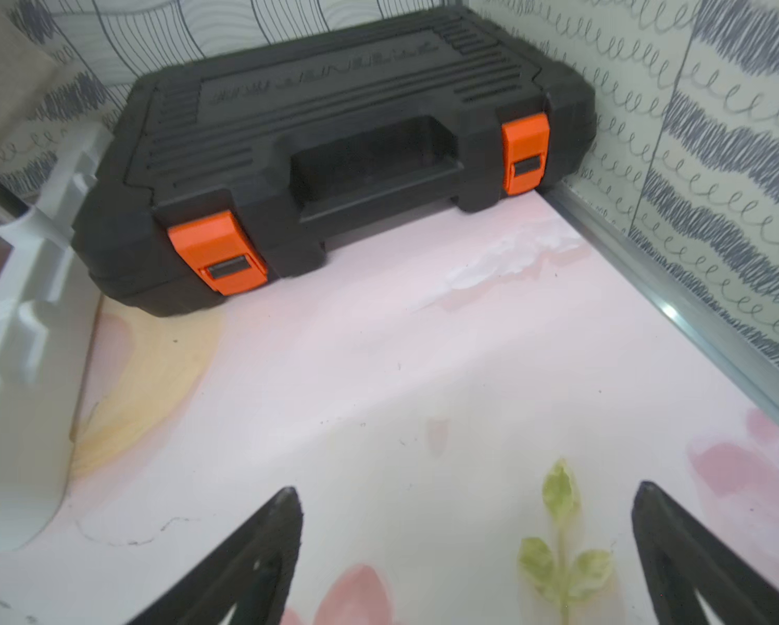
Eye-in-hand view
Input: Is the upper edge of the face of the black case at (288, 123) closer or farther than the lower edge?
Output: Farther.
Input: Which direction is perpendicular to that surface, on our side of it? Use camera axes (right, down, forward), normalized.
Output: (-0.22, -0.62, -0.76)
